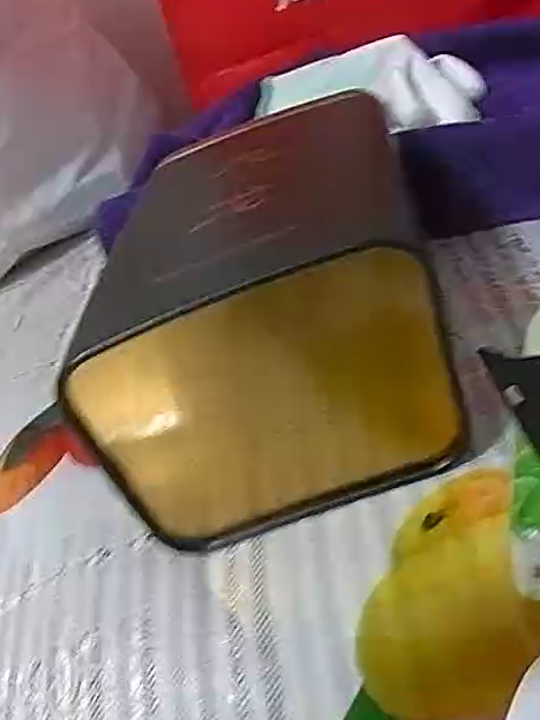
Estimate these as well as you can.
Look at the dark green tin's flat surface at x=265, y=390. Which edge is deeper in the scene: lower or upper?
lower
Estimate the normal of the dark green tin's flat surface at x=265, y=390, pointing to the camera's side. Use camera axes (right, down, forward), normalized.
x=-0.01, y=0.57, z=-0.82
